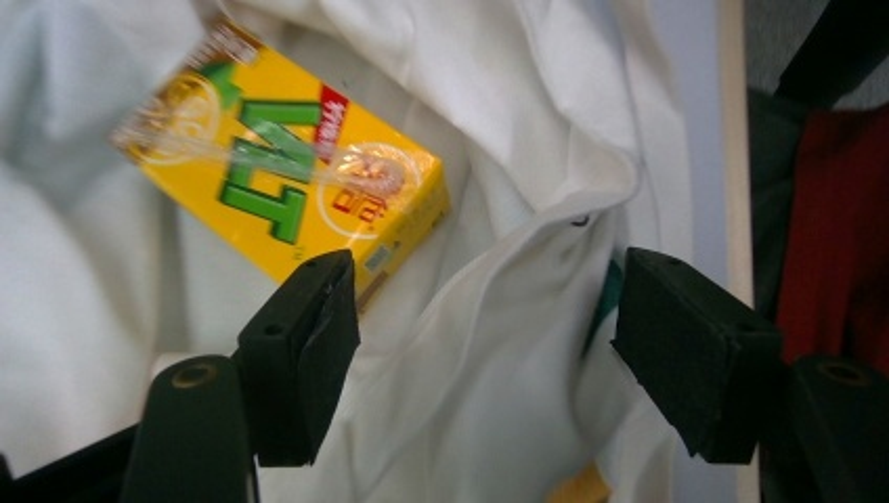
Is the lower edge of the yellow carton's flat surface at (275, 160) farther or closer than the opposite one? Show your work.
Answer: Normal (right, down, forward): (-0.06, -0.27, -0.96)
Result: closer
